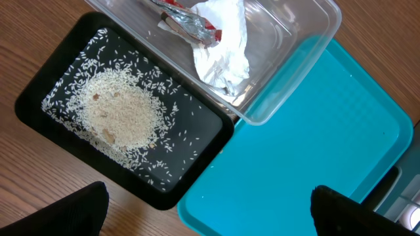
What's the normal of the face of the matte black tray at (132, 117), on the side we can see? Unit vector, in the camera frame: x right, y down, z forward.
x=0.13, y=0.14, z=-0.98

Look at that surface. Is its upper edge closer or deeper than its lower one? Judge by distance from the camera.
Closer

